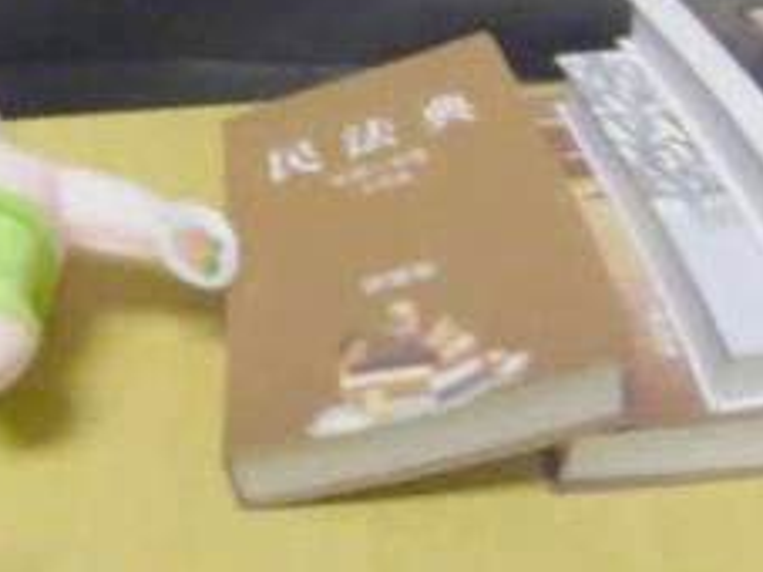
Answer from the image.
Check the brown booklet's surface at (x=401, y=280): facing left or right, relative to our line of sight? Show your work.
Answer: Normal (right, down, forward): [-0.27, -0.72, -0.64]
Result: Left.
